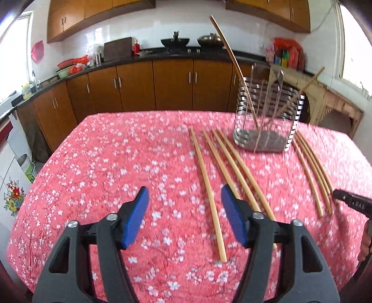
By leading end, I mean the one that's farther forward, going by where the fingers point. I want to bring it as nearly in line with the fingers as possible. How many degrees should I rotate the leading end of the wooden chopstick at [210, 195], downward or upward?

Turn it 25 deg downward

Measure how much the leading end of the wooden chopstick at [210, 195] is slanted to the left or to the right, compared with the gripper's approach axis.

6 deg to the left

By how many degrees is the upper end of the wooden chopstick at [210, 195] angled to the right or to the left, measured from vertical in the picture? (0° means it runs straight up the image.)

14 deg to the left

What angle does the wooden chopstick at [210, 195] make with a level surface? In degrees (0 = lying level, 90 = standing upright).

1 deg

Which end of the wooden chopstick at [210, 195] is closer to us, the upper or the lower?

The lower end

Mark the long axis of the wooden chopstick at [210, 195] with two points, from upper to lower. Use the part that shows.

[192, 128] and [225, 262]

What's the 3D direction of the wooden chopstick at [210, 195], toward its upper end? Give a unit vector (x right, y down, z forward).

x=-0.10, y=-0.64, z=0.76

